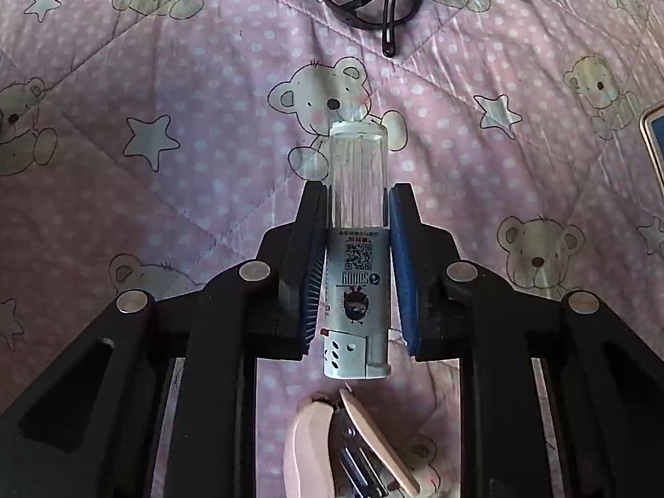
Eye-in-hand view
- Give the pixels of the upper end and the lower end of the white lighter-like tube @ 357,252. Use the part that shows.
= 360,122 and 354,379
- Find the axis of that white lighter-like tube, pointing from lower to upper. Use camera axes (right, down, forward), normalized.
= [0.04, -0.99, 0.12]
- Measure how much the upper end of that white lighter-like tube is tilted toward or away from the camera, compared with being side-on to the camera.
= 7 deg away from the camera
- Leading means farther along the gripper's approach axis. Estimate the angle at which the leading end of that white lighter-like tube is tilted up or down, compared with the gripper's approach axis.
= 45 deg up
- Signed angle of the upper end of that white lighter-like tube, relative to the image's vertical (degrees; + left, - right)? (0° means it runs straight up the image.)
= -1
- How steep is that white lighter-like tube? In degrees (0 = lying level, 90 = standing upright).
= 1 deg
